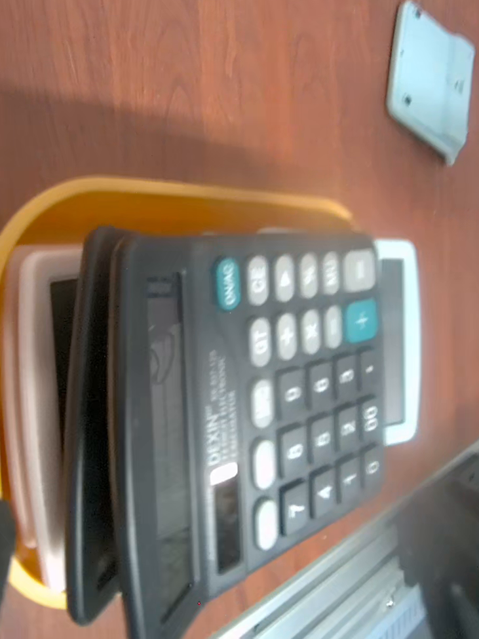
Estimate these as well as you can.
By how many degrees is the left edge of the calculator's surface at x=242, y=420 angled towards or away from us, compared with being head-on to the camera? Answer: Towards by 43°
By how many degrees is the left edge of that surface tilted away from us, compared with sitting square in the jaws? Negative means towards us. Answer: -38
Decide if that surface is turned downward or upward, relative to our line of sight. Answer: Down
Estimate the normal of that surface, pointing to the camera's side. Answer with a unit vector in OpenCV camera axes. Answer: (0.66, 0.07, -0.75)
